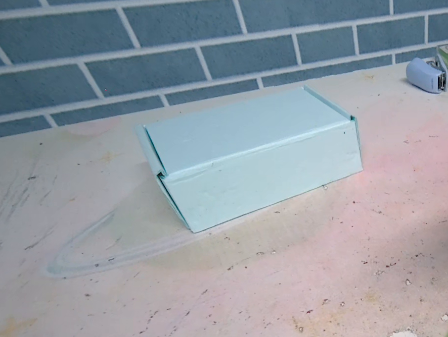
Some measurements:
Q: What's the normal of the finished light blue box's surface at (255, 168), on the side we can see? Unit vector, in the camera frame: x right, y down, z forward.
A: [0.18, 0.27, -0.95]
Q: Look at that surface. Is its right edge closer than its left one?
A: no
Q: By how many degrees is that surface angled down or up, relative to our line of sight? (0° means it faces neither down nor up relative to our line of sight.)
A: 16° down
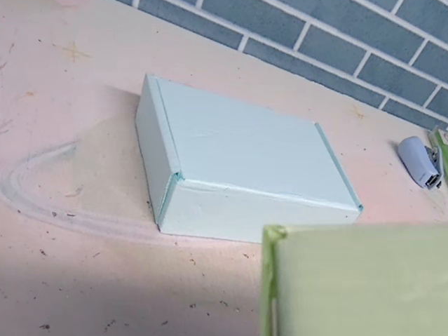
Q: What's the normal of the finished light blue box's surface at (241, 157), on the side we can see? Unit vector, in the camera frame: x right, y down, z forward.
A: [0.37, -0.74, -0.56]
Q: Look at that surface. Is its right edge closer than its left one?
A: no
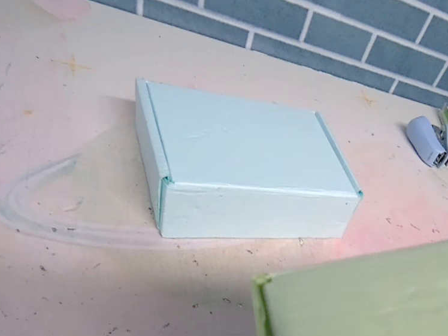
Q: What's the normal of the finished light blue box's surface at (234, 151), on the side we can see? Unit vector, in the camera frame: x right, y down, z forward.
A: [0.22, -0.78, -0.59]
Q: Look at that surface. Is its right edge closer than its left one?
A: no
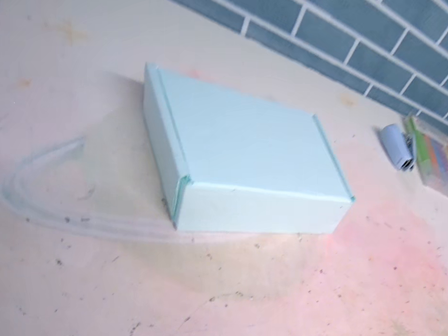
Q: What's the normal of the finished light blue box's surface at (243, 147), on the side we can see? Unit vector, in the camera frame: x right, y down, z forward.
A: [0.31, -0.71, -0.63]
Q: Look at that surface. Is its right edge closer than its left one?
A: no
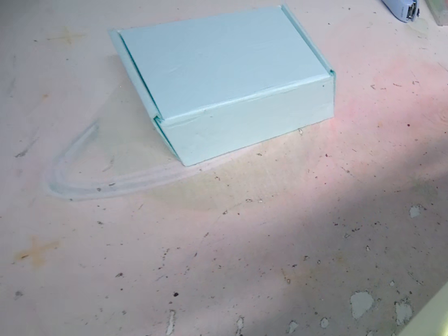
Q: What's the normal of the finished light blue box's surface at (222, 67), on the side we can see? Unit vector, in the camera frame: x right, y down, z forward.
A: [-0.24, -0.63, -0.74]
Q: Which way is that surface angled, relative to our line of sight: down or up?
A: up
